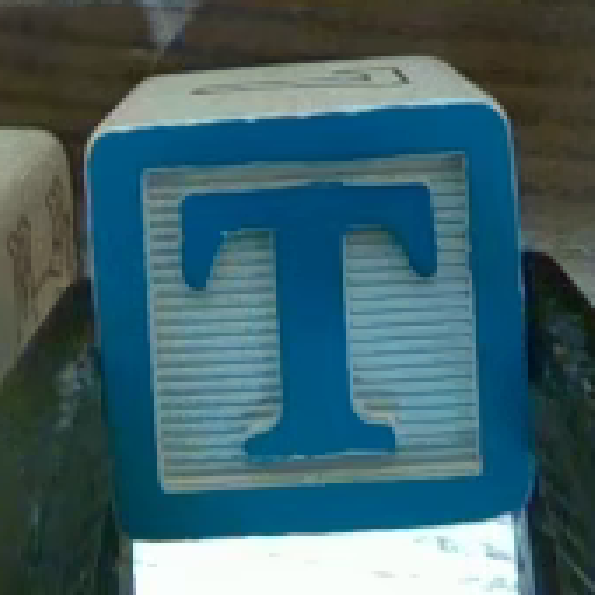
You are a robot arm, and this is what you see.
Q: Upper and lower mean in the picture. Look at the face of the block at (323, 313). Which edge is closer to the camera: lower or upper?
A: Upper
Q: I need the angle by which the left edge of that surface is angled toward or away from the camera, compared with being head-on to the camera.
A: Toward by 2 degrees
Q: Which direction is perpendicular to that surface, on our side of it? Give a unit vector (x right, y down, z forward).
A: x=0.01, y=0.15, z=-0.99
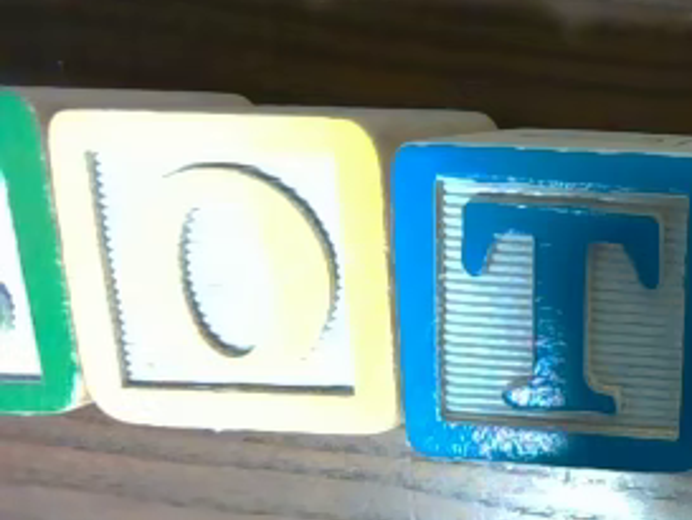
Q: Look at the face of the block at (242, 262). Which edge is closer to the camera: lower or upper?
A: Upper
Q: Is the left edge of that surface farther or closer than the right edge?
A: Farther
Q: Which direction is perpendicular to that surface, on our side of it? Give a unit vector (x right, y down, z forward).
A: x=-0.48, y=0.17, z=-0.86
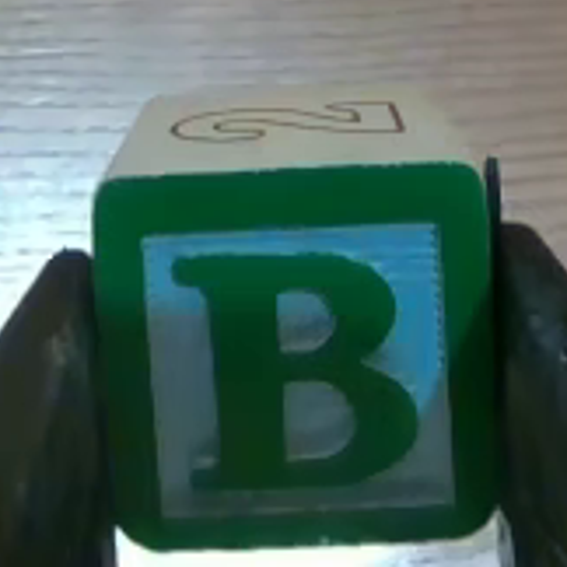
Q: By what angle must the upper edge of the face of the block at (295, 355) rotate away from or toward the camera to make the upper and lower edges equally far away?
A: Turn it away from the camera by 22 degrees
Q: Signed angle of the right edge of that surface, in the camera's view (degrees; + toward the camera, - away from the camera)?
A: -1
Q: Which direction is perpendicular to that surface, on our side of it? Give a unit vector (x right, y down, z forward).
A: x=0.00, y=0.32, z=-0.95
